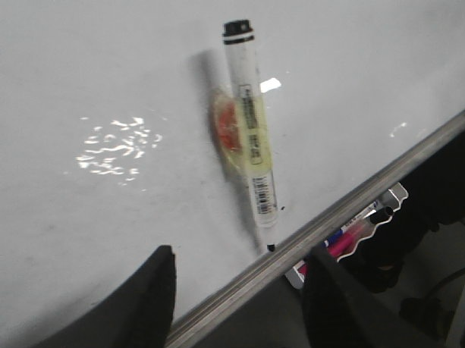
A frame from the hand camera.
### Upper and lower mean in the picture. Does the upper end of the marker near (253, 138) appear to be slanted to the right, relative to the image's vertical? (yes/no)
No

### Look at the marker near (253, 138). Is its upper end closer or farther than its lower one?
Closer

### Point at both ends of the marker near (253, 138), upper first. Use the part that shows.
(236, 20) and (269, 250)

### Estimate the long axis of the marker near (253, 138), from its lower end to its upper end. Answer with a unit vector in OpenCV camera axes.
x=-0.16, y=-0.88, z=-0.45

